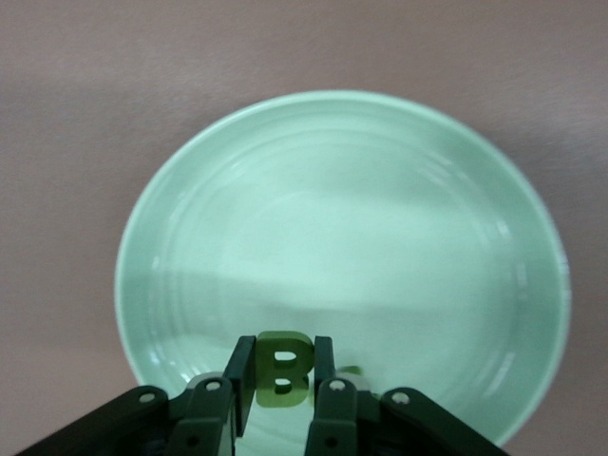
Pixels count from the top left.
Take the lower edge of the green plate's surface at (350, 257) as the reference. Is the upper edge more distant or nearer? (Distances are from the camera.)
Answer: Nearer
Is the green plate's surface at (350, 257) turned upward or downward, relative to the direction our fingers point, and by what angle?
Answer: 11 deg down
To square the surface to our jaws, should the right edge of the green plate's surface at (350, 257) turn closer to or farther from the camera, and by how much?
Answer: Turn it 5 deg farther from the camera
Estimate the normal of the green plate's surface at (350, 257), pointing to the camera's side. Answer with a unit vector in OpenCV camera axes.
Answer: x=-0.10, y=0.26, z=-0.96
